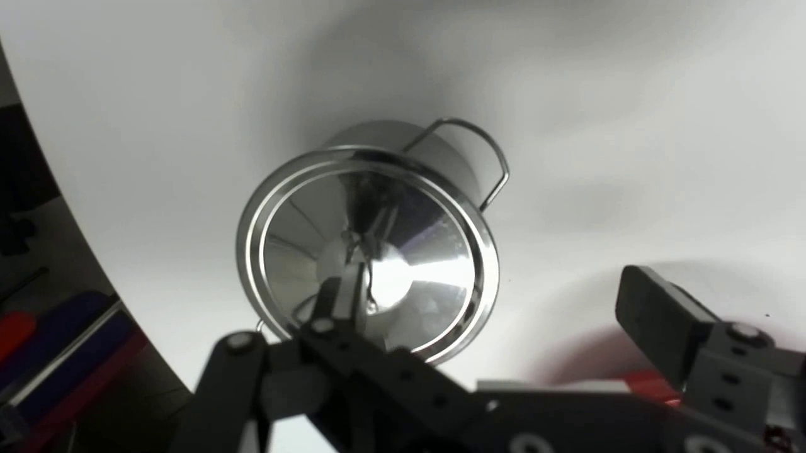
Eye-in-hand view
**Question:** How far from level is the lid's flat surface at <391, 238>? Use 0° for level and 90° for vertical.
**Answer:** 8°

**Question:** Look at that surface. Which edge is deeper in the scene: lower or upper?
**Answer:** the lower edge

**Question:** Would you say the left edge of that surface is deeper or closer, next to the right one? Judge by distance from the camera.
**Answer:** deeper

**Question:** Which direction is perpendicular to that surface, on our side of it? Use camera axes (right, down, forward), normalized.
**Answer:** x=-0.13, y=0.32, z=-0.94

